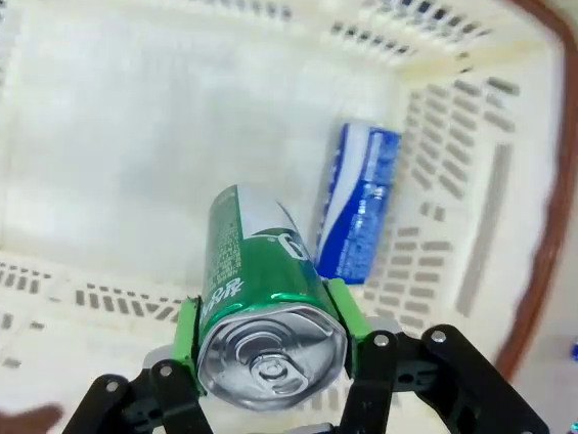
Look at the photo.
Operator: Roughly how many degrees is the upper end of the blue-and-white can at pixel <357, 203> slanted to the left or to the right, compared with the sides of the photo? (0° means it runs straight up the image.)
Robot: 13 degrees right
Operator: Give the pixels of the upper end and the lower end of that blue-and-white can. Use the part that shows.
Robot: <373, 124> and <338, 282>
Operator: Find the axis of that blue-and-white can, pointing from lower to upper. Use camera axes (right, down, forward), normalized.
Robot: (0.21, -0.97, -0.12)
